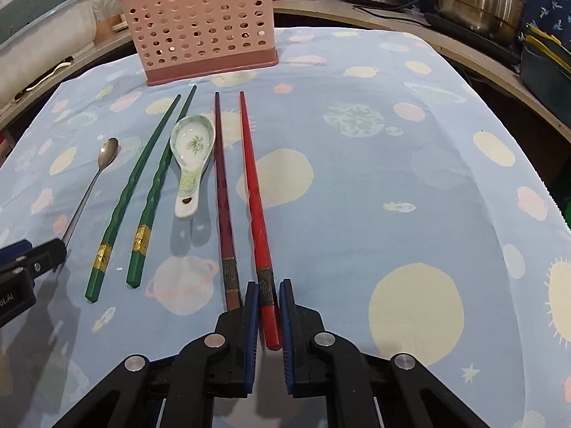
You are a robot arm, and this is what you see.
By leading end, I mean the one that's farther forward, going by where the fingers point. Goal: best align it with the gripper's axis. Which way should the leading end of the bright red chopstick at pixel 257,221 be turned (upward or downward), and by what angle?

Turn it 40° down.

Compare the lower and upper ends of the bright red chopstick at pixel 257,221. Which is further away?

Upper.

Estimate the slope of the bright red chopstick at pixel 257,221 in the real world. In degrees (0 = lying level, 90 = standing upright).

1°.

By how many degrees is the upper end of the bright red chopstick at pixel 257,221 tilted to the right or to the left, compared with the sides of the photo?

8° left.

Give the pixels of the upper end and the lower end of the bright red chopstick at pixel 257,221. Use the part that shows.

241,91 and 275,350

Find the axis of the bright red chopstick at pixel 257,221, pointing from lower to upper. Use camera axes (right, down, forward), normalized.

(-0.17, -0.78, 0.61)

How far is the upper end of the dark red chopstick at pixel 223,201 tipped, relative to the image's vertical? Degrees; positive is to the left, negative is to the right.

5

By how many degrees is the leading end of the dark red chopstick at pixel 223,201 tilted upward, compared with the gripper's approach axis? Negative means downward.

40

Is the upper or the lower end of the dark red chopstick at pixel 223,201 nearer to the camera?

Lower.

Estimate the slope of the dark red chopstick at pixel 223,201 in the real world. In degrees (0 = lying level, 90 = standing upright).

0°.

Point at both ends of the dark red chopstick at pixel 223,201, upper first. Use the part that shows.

217,92 and 234,310

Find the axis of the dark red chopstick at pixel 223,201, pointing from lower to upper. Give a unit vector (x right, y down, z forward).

(-0.21, -0.78, 0.59)

